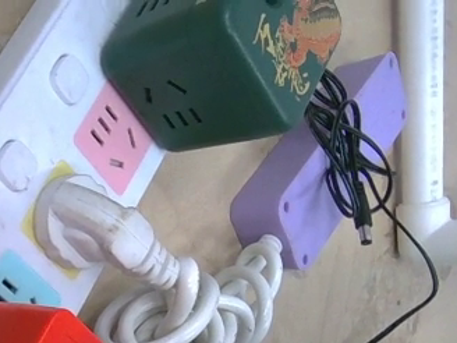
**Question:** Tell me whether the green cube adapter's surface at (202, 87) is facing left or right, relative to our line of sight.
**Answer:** left

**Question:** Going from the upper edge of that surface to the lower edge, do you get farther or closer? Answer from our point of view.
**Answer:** farther

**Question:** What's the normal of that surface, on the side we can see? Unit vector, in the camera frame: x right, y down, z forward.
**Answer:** (-0.33, 0.73, -0.60)

